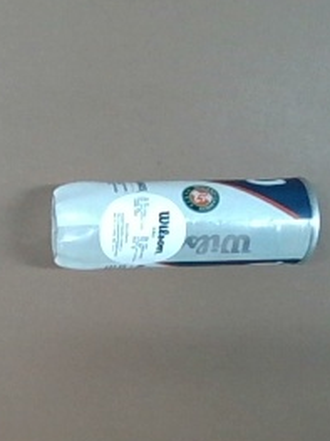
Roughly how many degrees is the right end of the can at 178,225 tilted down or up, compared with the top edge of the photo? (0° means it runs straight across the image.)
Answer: 1° up
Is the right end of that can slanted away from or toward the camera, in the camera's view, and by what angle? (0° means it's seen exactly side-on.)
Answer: 14° away from the camera
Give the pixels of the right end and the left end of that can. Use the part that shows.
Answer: 319,222 and 52,228
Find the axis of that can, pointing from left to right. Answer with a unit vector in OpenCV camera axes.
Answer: (0.98, -0.01, 0.22)
